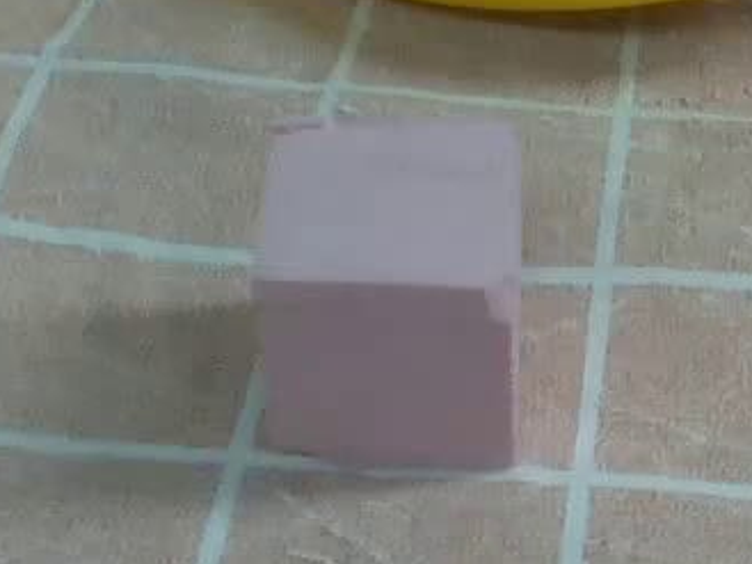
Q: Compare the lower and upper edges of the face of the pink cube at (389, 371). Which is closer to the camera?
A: Upper
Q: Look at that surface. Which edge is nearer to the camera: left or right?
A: Right
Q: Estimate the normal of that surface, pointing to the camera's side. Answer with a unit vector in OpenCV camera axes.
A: [-0.15, 0.68, -0.72]
